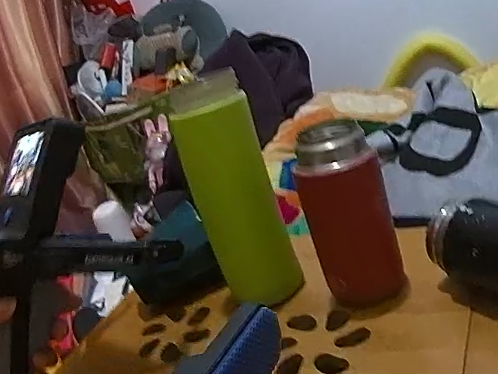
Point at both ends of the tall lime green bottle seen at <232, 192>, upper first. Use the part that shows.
<199, 77> and <275, 304>

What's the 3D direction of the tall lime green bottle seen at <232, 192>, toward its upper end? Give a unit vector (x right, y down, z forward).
[-0.31, -0.91, -0.29]

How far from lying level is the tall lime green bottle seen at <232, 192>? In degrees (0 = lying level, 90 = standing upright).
88°.

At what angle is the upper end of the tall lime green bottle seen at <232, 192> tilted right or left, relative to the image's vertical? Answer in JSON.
{"direction": "left", "degrees": 19}

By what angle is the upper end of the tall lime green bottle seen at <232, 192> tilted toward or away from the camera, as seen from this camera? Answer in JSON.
{"direction": "toward", "degrees": 18}

